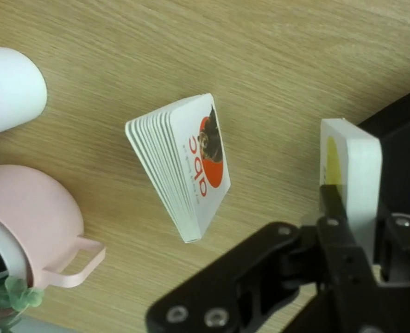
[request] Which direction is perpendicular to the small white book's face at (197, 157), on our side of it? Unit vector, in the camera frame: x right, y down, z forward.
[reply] [0.94, -0.11, -0.33]
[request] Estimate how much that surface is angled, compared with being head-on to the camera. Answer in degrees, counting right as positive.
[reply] 70
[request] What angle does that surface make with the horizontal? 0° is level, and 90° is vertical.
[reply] 90°
